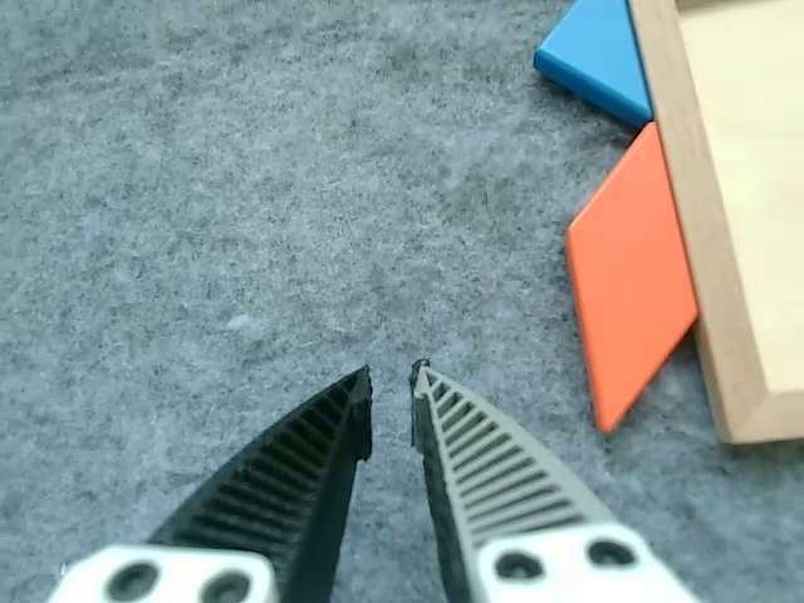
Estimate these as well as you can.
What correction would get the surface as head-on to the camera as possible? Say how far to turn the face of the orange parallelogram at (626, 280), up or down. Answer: Turn it down by 13°.
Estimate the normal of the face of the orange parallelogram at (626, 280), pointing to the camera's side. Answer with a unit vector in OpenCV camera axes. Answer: x=-0.17, y=-0.19, z=-0.97
